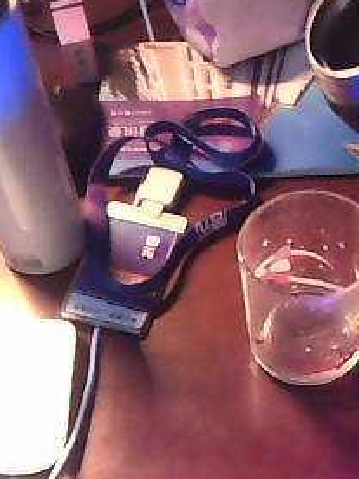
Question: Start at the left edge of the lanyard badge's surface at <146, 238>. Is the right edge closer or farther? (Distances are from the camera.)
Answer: closer

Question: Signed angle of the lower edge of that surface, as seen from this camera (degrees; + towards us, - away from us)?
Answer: 40

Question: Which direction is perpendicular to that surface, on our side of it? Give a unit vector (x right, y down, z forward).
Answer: (-0.12, -0.64, -0.76)

